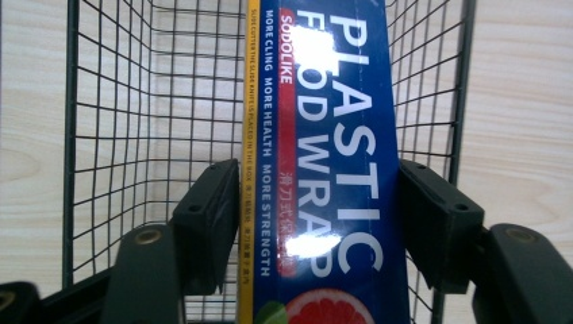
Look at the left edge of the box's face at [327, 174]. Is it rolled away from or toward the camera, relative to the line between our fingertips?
Toward.

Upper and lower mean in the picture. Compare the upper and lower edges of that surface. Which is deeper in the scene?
Upper.

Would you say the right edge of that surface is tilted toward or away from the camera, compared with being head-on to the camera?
Away.

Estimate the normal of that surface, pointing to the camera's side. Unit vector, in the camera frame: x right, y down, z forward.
[0.17, -0.21, -0.96]

